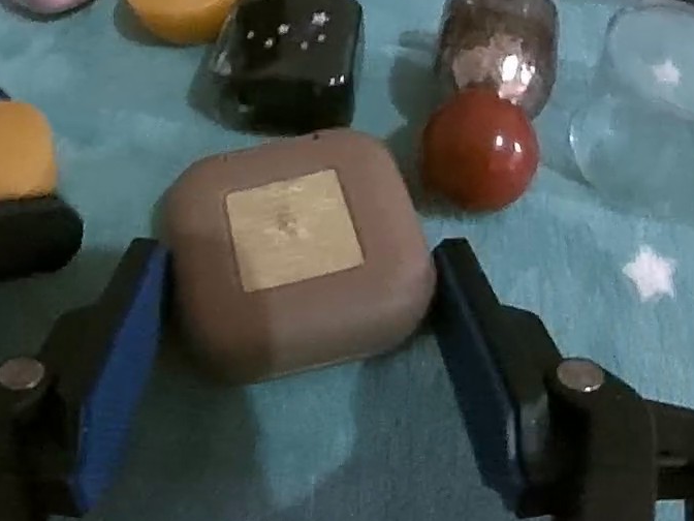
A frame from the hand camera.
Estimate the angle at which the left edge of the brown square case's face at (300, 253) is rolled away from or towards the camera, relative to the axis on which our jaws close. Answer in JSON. {"direction": "away", "degrees": 6}
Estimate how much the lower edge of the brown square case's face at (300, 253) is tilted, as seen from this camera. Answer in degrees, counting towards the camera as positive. 28
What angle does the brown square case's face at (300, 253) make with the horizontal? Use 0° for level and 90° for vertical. 0 deg.
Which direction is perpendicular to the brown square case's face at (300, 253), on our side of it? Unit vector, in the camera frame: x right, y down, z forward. x=-0.04, y=-0.45, z=-0.89
